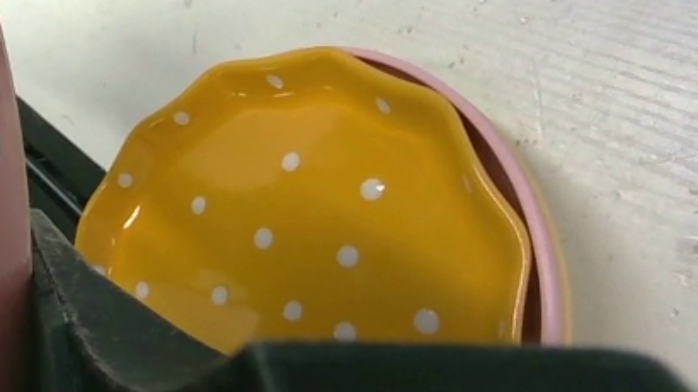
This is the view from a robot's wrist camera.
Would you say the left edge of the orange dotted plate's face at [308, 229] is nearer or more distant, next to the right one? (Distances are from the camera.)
More distant
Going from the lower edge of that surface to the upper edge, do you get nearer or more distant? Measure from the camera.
More distant
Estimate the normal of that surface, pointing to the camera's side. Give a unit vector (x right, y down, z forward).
x=-0.51, y=-0.23, z=-0.83
